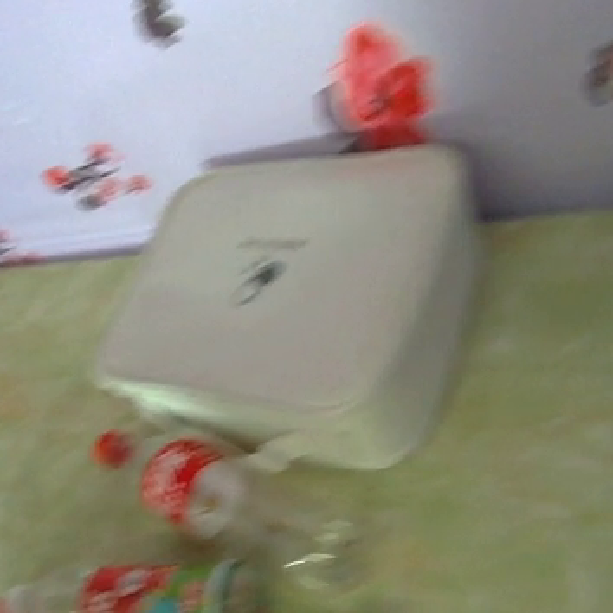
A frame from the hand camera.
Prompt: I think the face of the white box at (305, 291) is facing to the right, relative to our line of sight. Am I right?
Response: No.

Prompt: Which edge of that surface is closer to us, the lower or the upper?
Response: Lower.

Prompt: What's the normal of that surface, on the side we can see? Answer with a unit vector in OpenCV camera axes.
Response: [-0.36, -0.58, -0.73]

